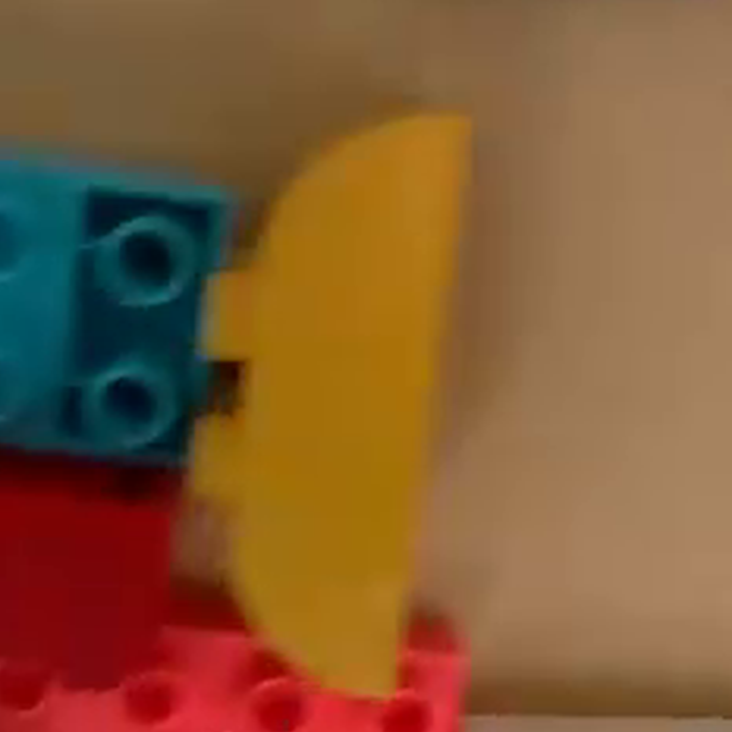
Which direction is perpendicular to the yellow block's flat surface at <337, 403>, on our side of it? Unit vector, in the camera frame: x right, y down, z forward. (0.01, 0.23, -0.97)
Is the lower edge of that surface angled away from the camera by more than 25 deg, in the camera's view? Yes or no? No.
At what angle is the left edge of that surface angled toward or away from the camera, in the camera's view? Away by 1 deg.
